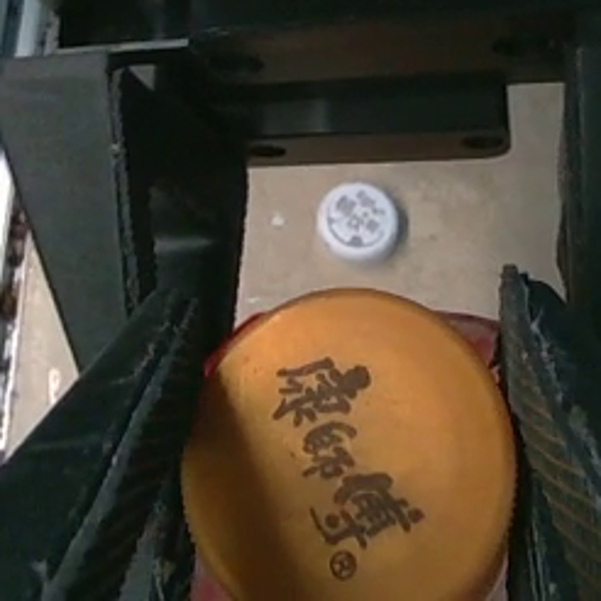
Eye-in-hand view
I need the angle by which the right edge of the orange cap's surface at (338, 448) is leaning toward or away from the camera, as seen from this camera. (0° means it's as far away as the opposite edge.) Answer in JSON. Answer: {"direction": "toward", "degrees": 4}
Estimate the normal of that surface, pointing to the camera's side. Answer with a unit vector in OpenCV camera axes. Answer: [-0.10, -0.07, -0.99]
